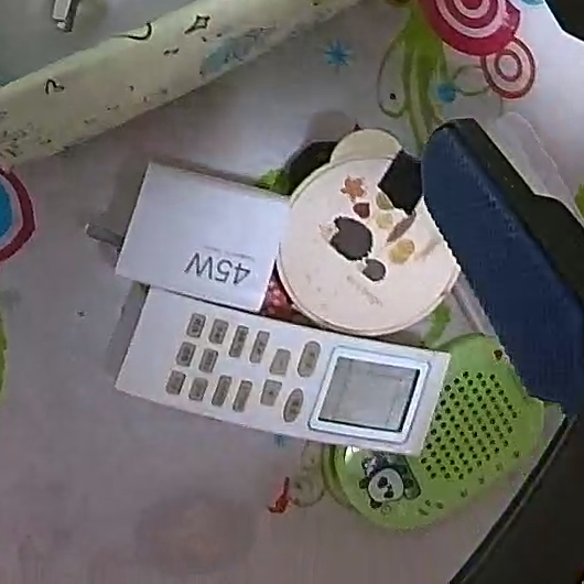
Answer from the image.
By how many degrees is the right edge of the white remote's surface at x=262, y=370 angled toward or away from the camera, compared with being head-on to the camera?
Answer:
Away by 6 degrees.
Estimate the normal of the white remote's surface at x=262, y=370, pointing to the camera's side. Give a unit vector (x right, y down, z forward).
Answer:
[0.14, 0.00, -0.99]
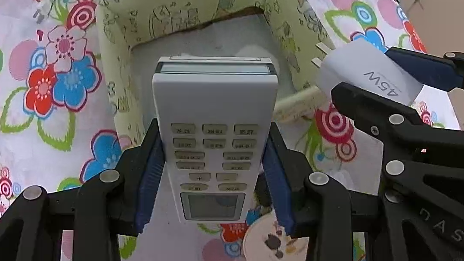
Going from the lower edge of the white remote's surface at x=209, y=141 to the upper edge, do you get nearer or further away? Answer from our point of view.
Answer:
Nearer.
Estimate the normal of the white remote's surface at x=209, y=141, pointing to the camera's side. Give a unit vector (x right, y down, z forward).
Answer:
[0.05, 0.70, -0.71]
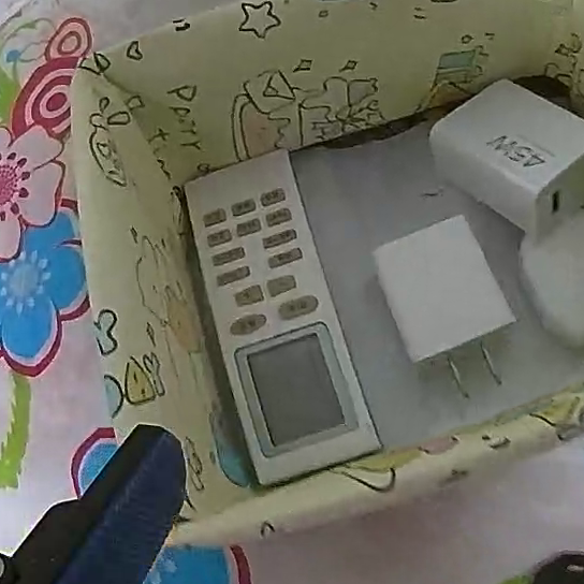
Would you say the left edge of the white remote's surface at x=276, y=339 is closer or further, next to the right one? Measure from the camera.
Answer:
Further.
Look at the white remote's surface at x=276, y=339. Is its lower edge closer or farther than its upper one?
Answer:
Closer.
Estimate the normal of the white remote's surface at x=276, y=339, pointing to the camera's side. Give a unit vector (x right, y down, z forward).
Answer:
[-0.20, -0.27, -0.94]
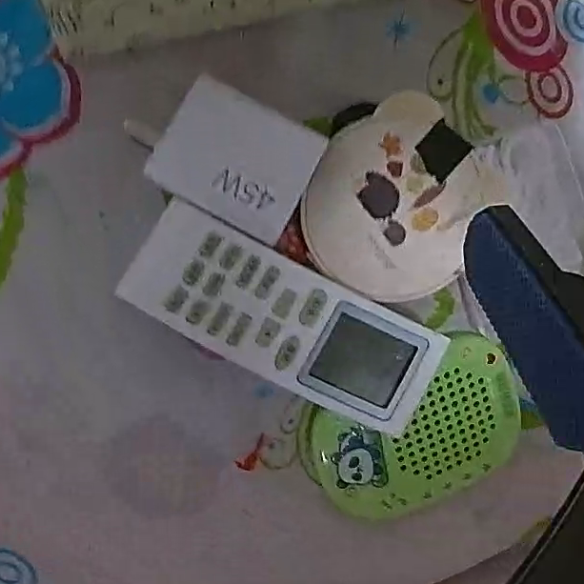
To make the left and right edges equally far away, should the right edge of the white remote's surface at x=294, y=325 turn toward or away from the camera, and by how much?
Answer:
Turn it toward the camera by 8 degrees.
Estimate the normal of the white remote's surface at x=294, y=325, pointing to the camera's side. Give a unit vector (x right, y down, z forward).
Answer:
[0.14, -0.02, -0.99]
